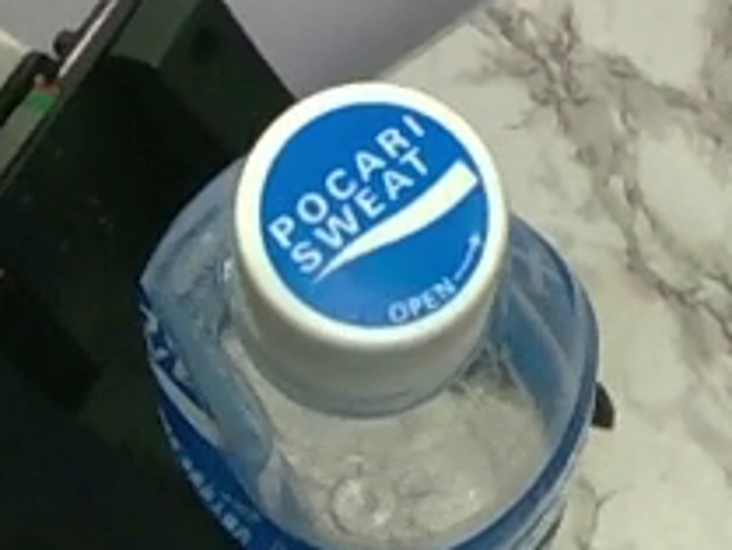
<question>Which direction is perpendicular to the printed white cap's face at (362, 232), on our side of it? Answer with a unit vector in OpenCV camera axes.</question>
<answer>(0.07, -0.25, -0.97)</answer>
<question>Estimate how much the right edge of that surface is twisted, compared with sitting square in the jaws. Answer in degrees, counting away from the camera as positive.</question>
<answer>6</answer>
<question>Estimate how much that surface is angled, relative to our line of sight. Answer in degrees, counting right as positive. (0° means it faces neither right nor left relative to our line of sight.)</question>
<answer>4</answer>
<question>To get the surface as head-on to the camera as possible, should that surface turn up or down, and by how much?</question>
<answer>turn it 16 degrees down</answer>
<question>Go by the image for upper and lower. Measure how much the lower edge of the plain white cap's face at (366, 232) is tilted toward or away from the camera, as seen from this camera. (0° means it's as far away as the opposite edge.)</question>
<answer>16 degrees toward the camera</answer>
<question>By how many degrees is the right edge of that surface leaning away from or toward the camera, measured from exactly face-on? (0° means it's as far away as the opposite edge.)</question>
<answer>4 degrees away from the camera</answer>
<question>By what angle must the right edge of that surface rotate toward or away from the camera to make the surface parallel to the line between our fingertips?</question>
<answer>turn it 6 degrees toward the camera</answer>
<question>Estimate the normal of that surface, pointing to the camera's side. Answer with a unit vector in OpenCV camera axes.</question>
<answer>(0.06, -0.25, -0.97)</answer>
